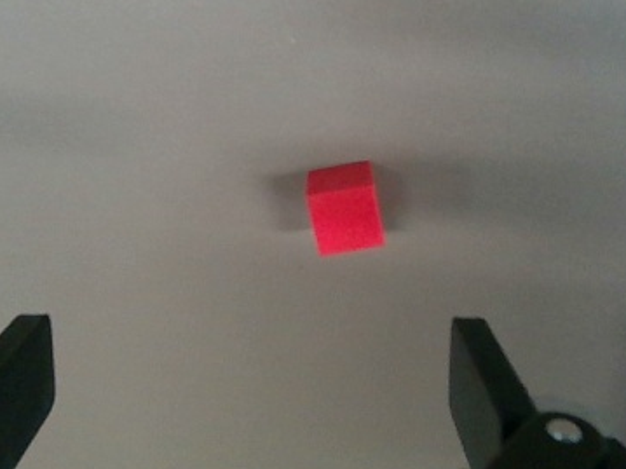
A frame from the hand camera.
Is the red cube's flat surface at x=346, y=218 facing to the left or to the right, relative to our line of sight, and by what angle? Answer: 1° to the left
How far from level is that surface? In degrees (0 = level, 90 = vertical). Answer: 3°
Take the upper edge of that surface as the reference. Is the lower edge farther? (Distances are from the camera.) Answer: Yep
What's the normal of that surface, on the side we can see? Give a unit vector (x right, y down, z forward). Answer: (-0.07, 0.41, -0.91)
